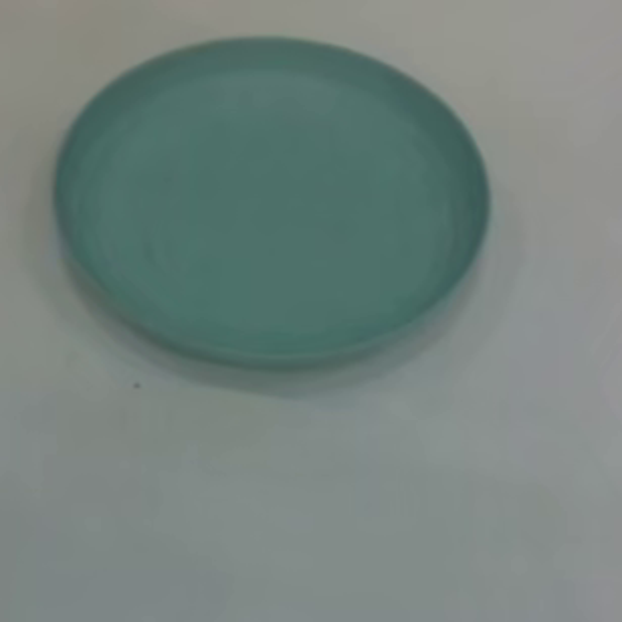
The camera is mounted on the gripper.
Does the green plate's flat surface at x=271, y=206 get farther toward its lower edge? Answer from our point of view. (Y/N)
N
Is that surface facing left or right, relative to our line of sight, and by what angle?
6 deg right
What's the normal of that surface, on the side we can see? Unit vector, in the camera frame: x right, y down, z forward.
(0.11, -0.61, -0.78)
